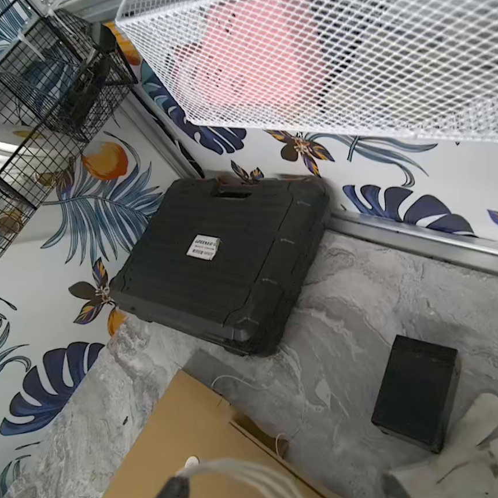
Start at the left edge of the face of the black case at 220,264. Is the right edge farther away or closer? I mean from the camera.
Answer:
closer
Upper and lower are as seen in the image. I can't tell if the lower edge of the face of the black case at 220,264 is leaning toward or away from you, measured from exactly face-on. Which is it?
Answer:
toward
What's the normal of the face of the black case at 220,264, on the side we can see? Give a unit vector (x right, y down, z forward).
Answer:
(-0.50, -0.56, -0.66)
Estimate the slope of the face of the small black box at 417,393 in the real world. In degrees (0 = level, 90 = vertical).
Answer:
3°
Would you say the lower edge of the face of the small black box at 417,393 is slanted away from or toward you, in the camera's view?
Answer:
toward
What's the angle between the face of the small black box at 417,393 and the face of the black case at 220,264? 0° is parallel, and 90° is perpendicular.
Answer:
2°
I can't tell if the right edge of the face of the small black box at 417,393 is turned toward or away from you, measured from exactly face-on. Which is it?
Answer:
toward
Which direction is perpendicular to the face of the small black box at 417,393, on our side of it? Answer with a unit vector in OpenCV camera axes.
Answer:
(-0.52, -0.53, -0.66)
